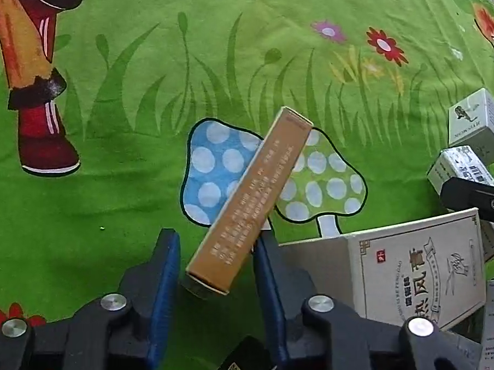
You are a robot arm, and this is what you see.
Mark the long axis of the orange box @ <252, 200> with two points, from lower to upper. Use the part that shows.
<203, 286> and <298, 113>

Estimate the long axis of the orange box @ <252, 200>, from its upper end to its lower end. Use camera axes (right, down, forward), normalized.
(-0.45, 0.79, -0.41)

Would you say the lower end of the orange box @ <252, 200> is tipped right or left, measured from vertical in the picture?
left

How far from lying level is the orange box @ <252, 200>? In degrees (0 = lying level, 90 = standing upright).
0°

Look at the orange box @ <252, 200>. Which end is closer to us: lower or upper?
lower

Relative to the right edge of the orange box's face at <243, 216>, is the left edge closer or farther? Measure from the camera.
closer

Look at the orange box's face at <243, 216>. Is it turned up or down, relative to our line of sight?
up

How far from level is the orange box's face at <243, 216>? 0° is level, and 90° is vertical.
7°

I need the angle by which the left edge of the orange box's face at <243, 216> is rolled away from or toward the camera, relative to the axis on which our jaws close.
toward by 10°

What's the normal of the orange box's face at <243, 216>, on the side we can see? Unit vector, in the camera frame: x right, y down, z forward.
(0.28, -0.32, -0.91)

